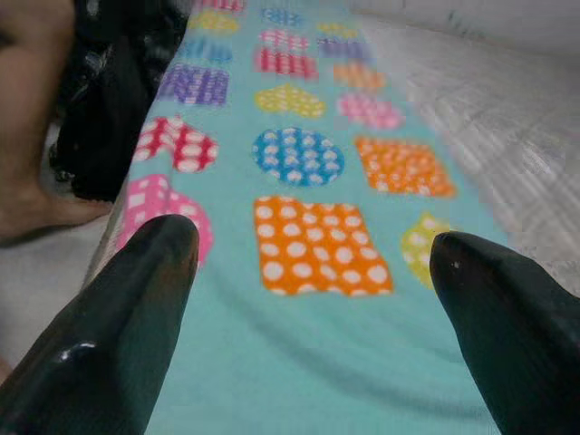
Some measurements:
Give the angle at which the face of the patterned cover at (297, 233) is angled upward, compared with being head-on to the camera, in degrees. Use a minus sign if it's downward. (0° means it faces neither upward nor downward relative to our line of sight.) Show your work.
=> Normal (right, down, forward): x=0.17, y=-0.72, z=-0.67
Result: 45
